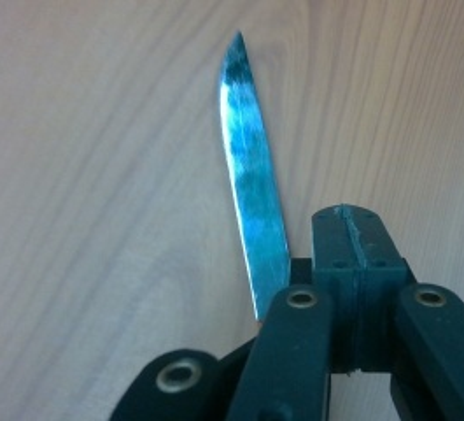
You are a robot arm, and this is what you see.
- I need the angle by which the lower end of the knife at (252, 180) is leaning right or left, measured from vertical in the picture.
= 10° right
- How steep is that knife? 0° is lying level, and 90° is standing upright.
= 0°
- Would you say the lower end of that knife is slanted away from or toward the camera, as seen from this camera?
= toward the camera
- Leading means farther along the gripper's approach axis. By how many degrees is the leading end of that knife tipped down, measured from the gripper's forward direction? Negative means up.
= -52
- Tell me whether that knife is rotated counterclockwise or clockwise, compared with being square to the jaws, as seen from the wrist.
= counterclockwise
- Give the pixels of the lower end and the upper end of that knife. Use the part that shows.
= (275, 317) and (228, 35)
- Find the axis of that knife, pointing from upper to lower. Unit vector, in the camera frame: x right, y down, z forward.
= (0.13, 0.92, -0.36)
